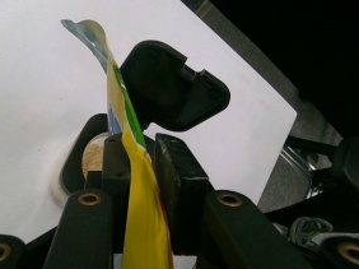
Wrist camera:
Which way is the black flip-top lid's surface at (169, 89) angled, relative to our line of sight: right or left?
Left
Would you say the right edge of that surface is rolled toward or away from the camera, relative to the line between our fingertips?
Toward
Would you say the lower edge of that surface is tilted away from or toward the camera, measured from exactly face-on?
Away
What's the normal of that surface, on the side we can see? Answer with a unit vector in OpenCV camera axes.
[-0.23, 0.80, -0.55]
